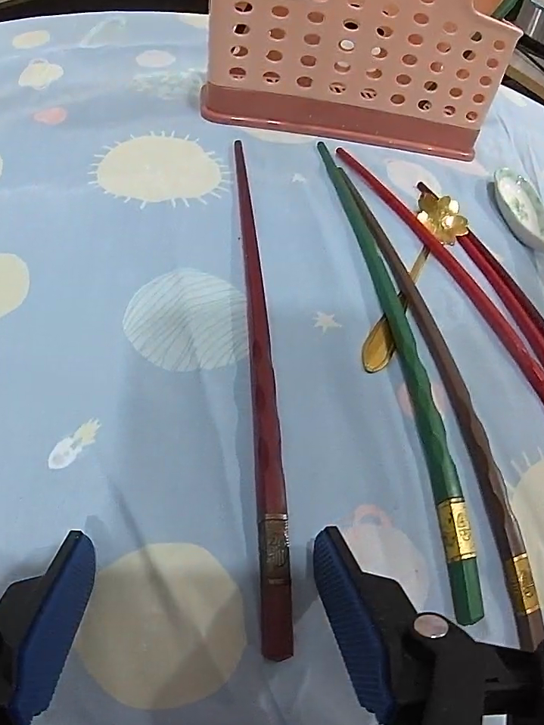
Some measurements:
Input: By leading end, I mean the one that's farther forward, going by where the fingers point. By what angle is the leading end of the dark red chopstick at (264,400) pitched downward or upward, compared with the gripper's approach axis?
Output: Up by 46 degrees
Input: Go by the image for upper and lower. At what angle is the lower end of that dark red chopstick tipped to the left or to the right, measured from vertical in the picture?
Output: Right by 4 degrees
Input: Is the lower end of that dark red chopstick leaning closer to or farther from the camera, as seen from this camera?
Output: Closer
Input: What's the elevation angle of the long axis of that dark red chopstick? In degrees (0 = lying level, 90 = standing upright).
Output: 1 degree
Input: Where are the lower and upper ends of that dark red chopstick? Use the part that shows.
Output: (278,661) and (237,140)
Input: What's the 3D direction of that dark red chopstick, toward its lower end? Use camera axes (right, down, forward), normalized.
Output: x=0.08, y=0.82, z=-0.56
